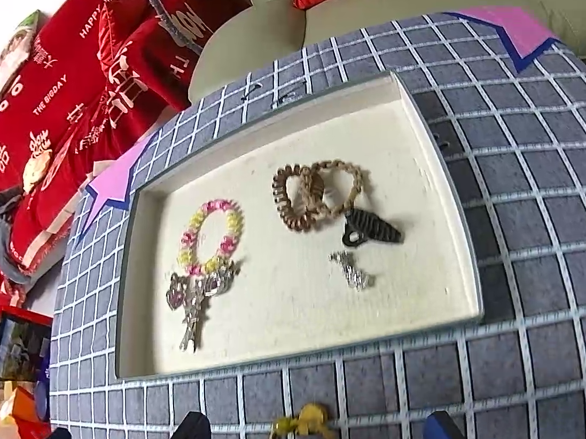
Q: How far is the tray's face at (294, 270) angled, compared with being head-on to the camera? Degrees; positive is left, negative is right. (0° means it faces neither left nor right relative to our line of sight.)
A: 28
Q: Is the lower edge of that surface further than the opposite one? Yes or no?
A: no
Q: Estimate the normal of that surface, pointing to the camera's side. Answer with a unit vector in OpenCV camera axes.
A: [-0.45, -0.46, -0.77]
